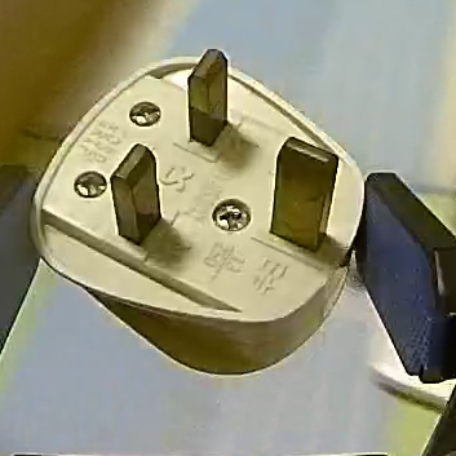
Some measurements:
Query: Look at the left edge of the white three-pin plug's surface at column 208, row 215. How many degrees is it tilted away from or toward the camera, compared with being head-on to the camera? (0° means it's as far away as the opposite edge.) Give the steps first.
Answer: Normal (right, down, forward): [-0.04, -0.48, -0.88]
Result: Away from the camera by 4 degrees
